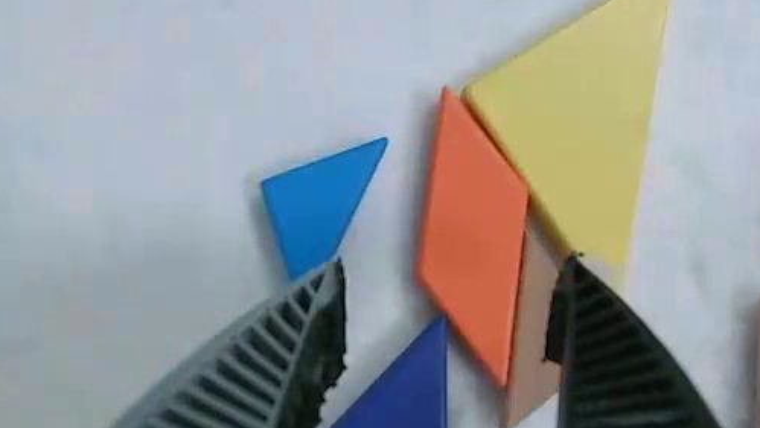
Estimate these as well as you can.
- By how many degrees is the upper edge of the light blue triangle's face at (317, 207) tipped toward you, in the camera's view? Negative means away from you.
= -6
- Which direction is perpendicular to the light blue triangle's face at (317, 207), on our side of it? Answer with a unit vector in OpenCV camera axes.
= [0.06, -0.10, -0.99]
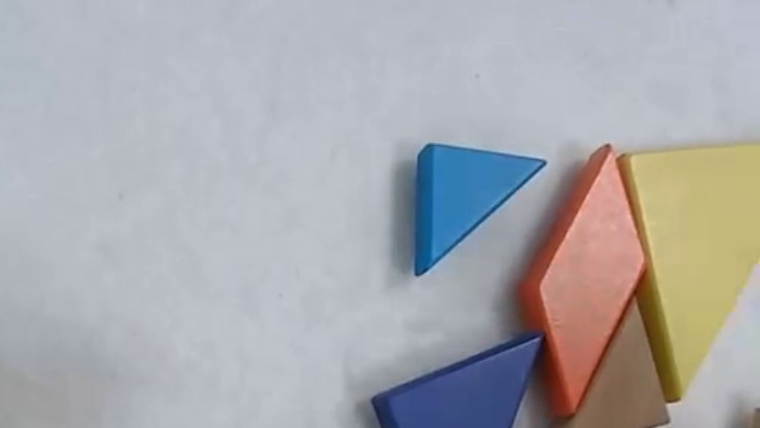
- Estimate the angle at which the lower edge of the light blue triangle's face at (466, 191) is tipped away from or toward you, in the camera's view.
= 19 deg toward
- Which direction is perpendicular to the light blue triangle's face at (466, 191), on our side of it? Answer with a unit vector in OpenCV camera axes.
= [0.35, -0.27, -0.90]
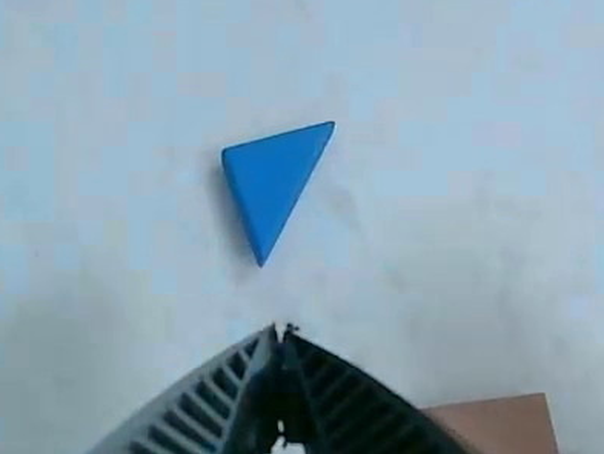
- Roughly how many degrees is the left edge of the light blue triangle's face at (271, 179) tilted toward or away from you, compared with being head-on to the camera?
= 7 deg toward
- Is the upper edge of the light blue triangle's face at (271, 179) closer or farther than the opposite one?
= farther
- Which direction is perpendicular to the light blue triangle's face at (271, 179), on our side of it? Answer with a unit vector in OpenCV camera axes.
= [0.15, -0.33, -0.93]
